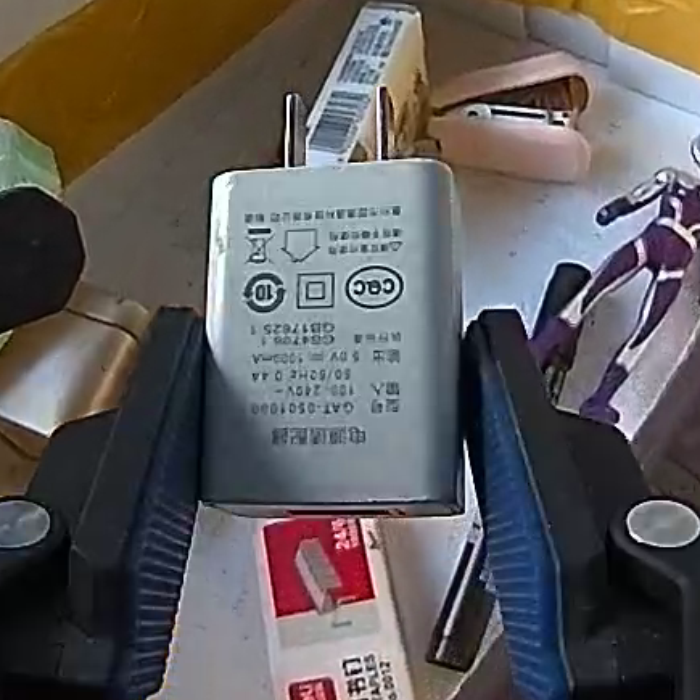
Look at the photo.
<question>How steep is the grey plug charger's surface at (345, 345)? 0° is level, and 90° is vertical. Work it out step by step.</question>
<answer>Normal (right, down, forward): [-0.19, -0.20, -0.96]
Up: [-0.17, -0.43, -0.88]
Result: 14 deg</answer>
